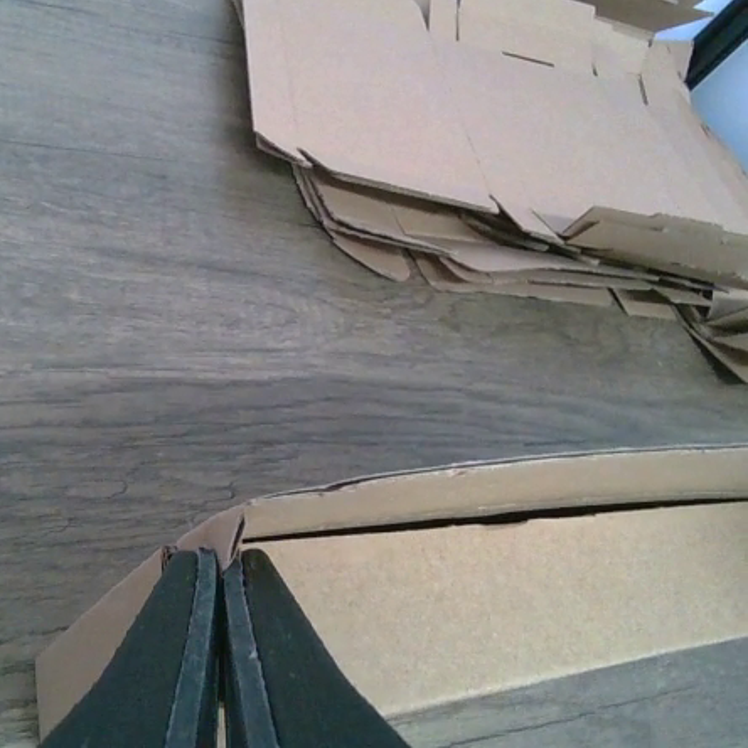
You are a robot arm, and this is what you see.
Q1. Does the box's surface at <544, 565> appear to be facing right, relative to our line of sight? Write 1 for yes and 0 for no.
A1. 1

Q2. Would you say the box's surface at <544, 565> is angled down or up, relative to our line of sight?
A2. up

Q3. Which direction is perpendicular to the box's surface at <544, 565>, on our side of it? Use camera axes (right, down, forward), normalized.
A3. x=0.52, y=-0.32, z=-0.79

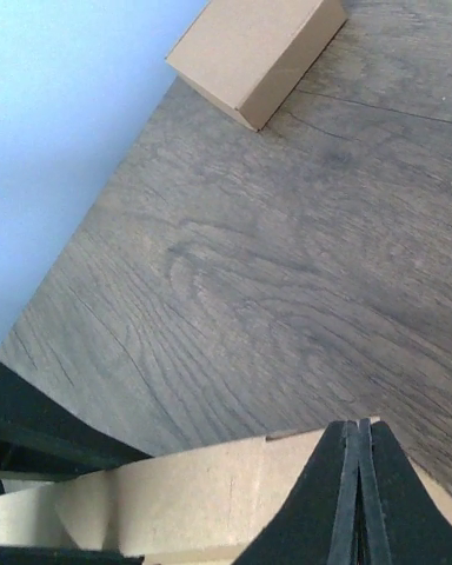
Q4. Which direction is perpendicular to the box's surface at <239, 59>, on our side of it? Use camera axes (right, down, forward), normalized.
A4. x=-0.70, y=-0.36, z=-0.62

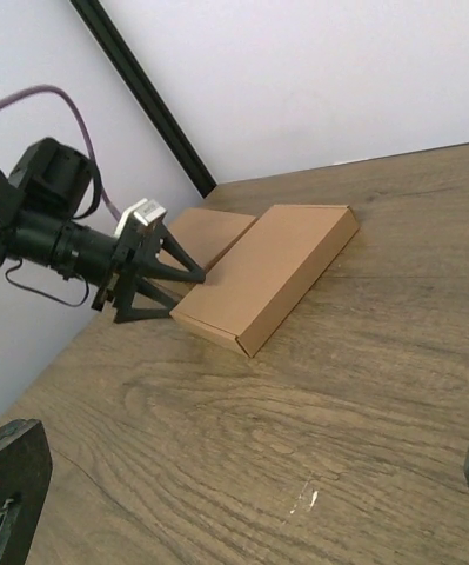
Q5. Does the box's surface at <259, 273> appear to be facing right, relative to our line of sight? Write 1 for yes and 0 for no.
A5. 0

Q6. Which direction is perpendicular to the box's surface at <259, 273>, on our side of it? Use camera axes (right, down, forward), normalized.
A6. x=-0.50, y=-0.71, z=-0.50

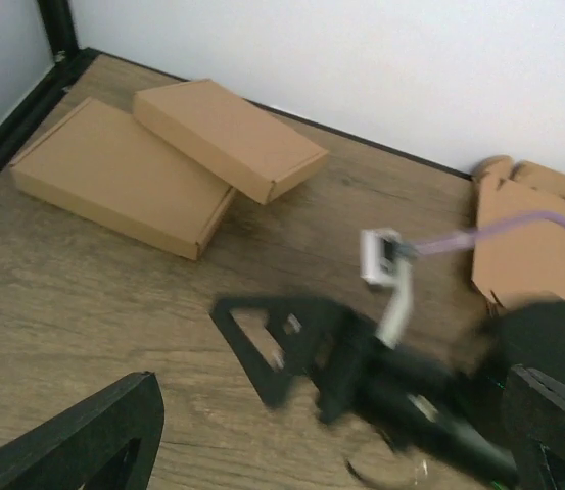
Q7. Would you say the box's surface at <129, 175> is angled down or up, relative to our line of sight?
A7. up

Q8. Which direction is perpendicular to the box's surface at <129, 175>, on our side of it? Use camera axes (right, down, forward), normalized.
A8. x=0.21, y=-0.52, z=-0.83

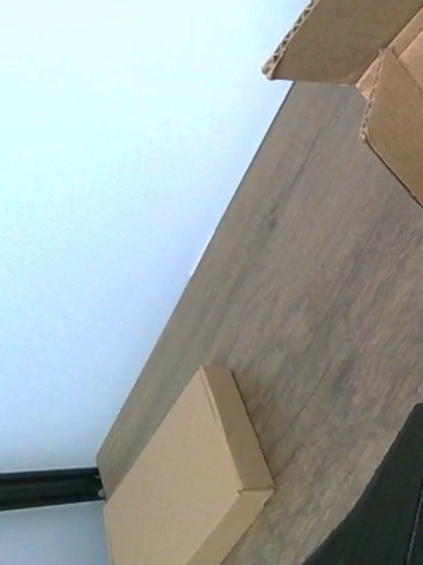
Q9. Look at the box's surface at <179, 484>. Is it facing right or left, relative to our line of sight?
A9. left

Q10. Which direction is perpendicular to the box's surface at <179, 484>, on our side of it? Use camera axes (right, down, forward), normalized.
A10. x=-0.86, y=-0.21, z=-0.47

